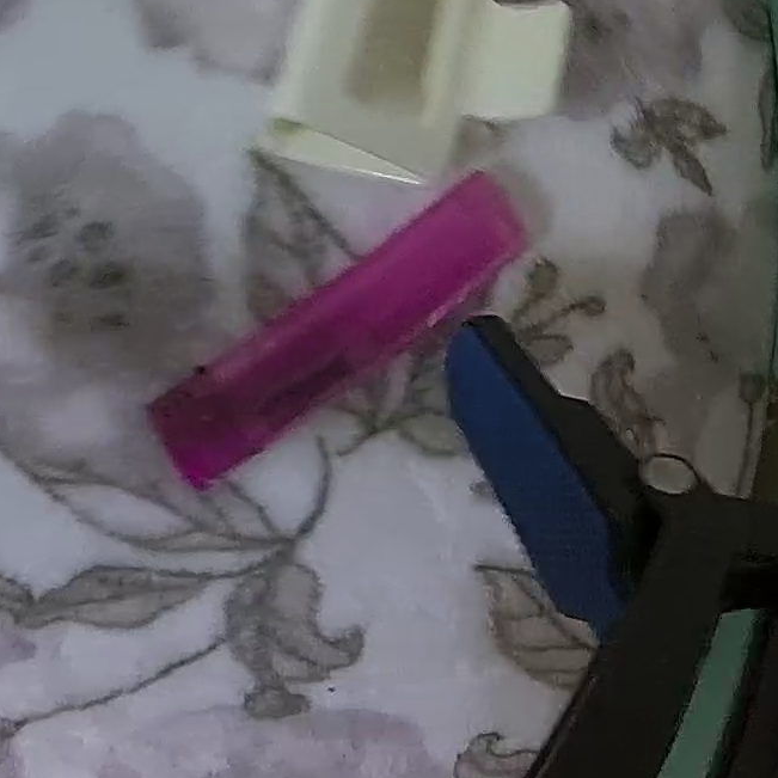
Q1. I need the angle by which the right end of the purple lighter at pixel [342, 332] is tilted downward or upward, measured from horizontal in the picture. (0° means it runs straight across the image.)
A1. 35° upward

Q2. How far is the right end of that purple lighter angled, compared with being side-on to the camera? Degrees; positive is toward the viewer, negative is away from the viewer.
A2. -7

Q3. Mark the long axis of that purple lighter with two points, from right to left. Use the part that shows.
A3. [511, 202] and [164, 449]

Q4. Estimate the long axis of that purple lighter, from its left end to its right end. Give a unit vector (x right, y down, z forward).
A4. x=0.80, y=-0.58, z=0.12

